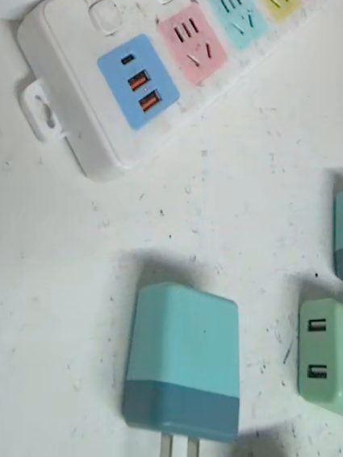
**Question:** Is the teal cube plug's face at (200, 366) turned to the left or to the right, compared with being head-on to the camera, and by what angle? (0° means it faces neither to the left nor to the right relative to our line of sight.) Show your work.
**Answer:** Normal (right, down, forward): (0.60, -0.14, -0.79)
Result: 40° right.

